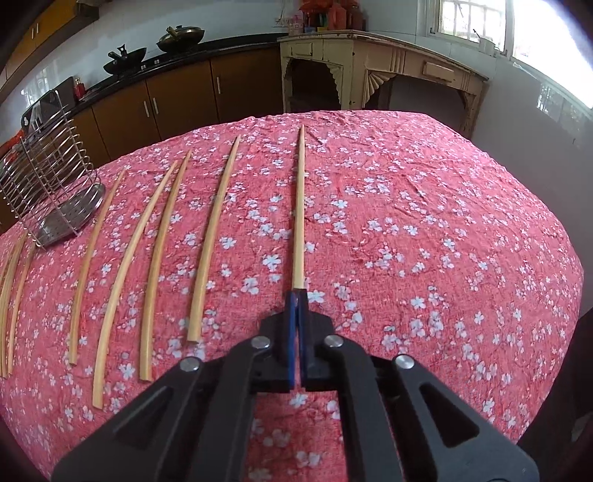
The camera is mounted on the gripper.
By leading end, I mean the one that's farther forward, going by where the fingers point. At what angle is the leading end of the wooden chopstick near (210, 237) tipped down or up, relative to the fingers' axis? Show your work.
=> Ends: upper (239, 135); lower (193, 341)
Axis, lower to upper (right, down, forward): (-0.08, -0.75, 0.66)
Fingers: (-0.01, -0.25, 0.97)
Result: up by 34°
